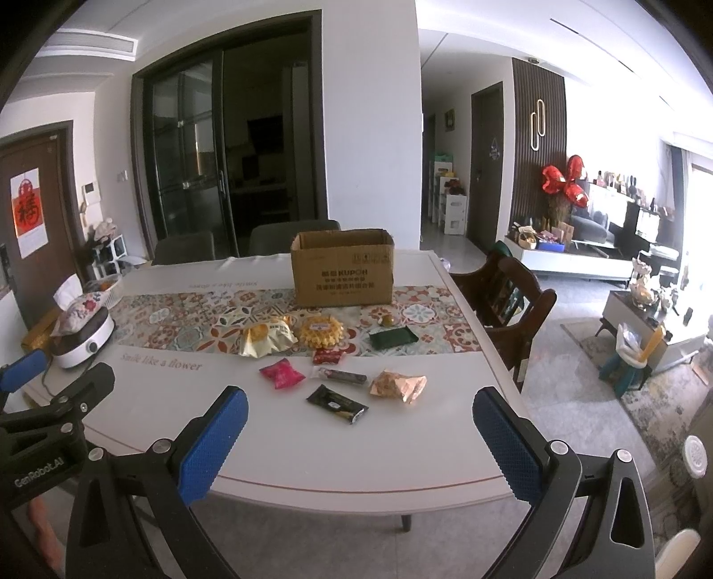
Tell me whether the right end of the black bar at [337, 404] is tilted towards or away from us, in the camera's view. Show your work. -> Ends: right [364, 416]; left [310, 390]
Axis, left to right (right, down, forward): [0.81, 0.16, -0.56]
Result: towards us
